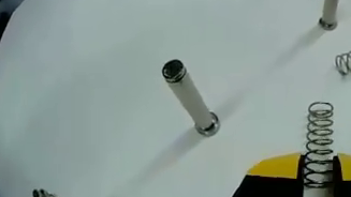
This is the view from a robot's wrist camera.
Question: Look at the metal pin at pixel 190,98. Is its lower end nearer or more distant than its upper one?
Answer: More distant

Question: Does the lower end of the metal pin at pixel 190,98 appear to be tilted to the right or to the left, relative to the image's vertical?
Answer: To the right

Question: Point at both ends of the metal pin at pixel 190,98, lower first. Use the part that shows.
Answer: 214,134 and 169,61

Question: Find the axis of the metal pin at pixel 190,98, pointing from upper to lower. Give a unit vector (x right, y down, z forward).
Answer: (0.38, 0.53, 0.76)

